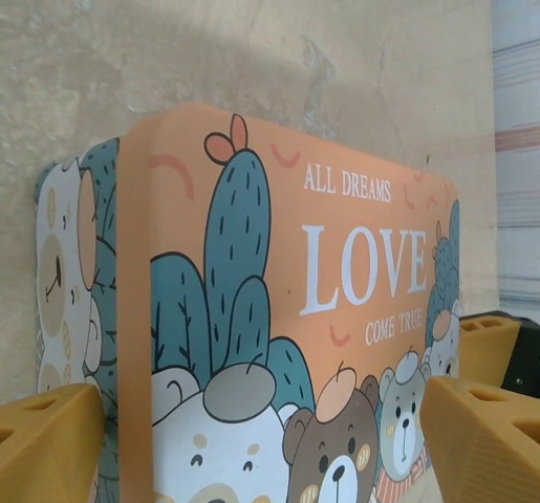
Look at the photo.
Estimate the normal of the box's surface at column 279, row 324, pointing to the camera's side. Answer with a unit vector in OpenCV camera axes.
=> x=0.75, y=0.02, z=-0.67
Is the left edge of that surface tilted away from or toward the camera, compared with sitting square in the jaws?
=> toward
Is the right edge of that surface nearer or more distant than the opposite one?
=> more distant
